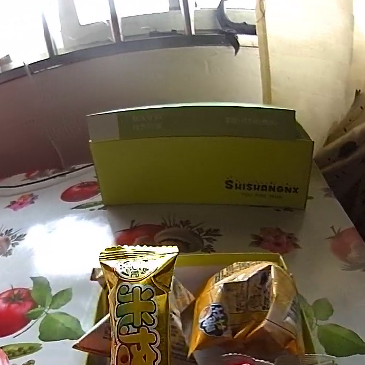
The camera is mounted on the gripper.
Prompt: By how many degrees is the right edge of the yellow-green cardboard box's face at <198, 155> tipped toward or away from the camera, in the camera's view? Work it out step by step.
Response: Normal (right, down, forward): x=-0.09, y=0.44, z=-0.89
Result: Toward by 3 deg

